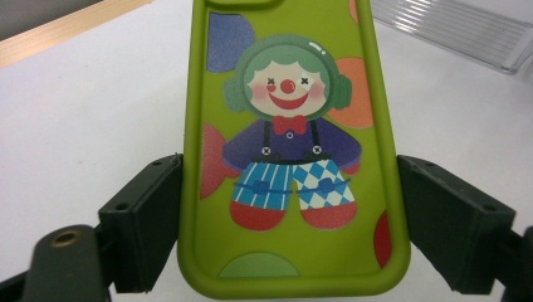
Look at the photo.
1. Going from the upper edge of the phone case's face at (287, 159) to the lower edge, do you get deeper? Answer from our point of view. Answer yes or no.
No.
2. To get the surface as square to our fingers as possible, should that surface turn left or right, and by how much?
0 degrees.
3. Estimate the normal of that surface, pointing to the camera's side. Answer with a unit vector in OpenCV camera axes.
(0.00, -0.29, -0.96)
